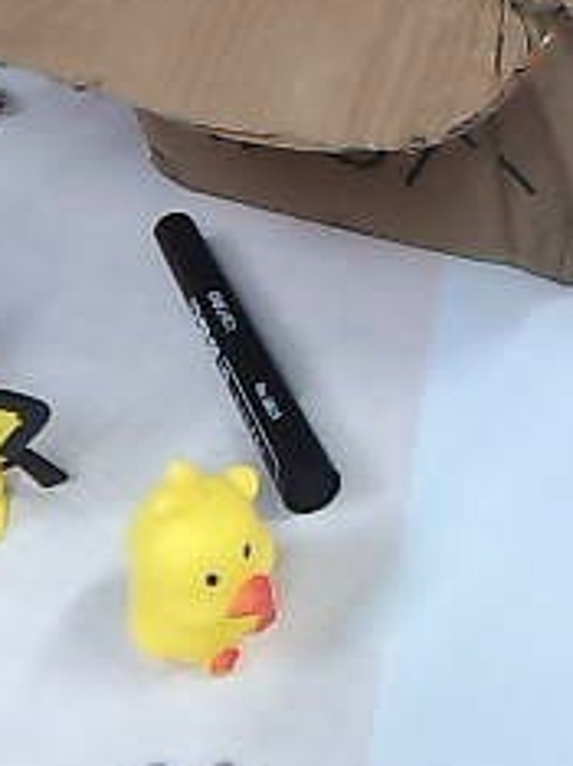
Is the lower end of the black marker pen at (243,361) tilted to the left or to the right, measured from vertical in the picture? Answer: Right
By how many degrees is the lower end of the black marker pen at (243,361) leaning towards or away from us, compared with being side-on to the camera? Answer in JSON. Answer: {"direction": "towards", "degrees": 47}
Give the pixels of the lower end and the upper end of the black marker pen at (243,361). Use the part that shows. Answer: (318,509) and (169,215)
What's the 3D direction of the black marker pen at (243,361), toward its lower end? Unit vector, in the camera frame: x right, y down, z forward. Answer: x=0.34, y=0.63, z=-0.70
